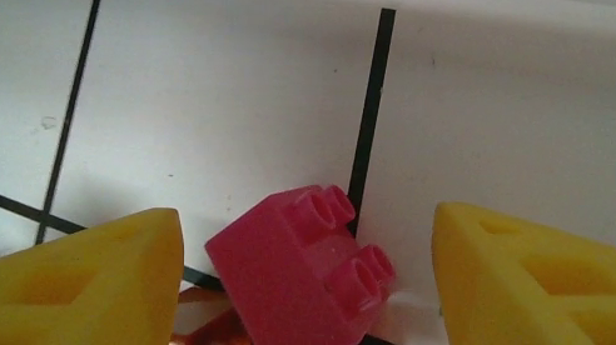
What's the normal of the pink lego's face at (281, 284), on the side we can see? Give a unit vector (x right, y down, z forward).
(-0.34, 0.07, -0.94)
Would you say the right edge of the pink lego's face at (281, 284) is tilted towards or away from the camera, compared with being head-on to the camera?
towards
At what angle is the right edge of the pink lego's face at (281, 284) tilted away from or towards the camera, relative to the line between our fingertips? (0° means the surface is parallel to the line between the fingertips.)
towards by 20°
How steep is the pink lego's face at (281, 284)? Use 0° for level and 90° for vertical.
1°
